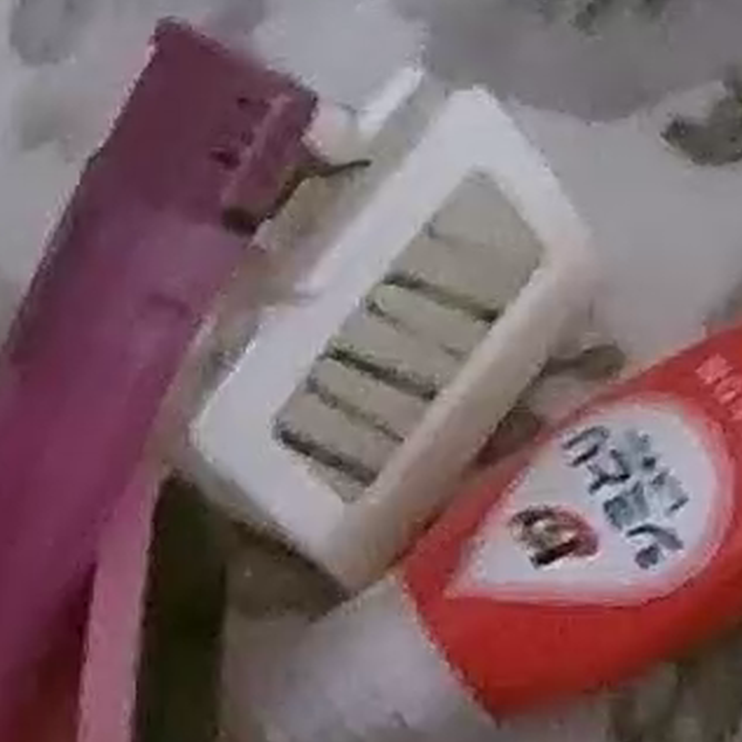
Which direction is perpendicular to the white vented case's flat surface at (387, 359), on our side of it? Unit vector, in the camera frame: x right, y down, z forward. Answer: [0.57, 0.20, -0.79]
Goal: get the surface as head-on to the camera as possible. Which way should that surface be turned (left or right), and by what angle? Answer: turn it 36 deg left
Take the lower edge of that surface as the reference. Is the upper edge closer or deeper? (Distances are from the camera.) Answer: closer
